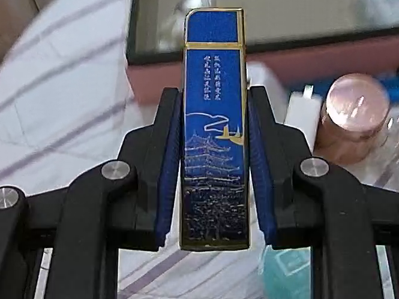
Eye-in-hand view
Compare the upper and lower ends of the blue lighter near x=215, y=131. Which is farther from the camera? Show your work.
Ends: lower x=214, y=252; upper x=215, y=8
Axis, upper to lower (right, down, forward): [-0.02, 0.99, -0.12]
Result: upper
